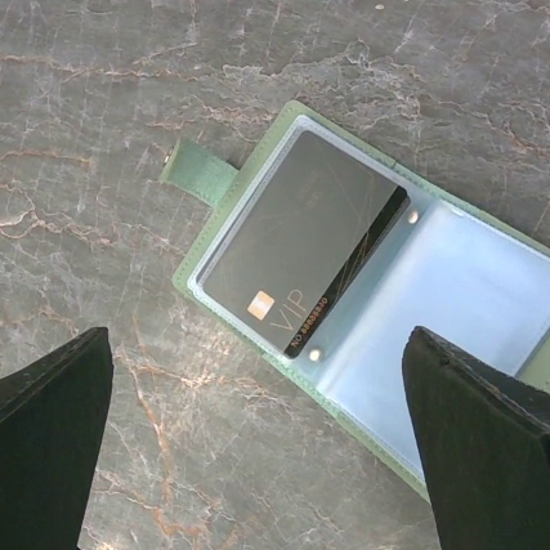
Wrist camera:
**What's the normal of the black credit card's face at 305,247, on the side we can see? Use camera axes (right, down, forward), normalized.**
[-0.29, -0.06, -0.95]

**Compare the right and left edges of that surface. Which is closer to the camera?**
Right.

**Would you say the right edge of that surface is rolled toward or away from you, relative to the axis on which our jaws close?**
Toward.

